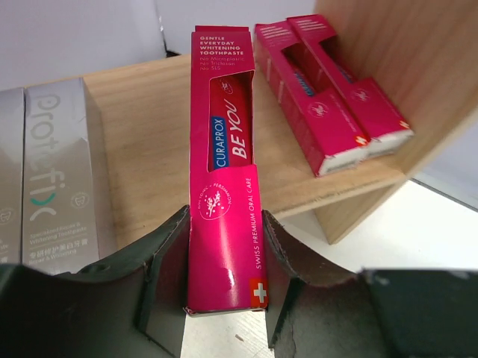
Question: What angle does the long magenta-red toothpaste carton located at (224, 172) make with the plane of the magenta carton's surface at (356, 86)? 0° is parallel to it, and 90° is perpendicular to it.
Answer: 2°

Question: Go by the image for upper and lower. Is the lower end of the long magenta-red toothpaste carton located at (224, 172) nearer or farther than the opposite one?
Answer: nearer

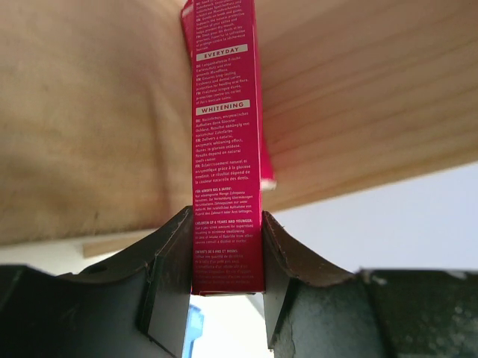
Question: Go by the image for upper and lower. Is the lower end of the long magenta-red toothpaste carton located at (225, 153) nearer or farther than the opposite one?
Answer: nearer

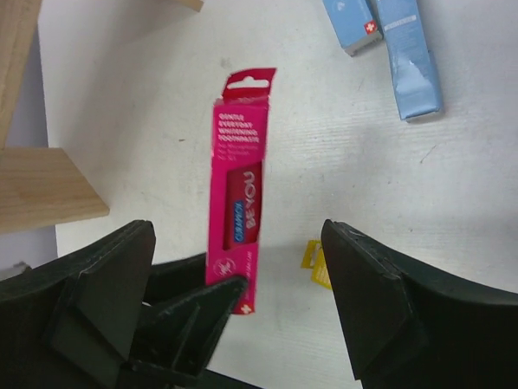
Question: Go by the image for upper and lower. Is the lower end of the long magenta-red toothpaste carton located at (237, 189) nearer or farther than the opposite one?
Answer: farther

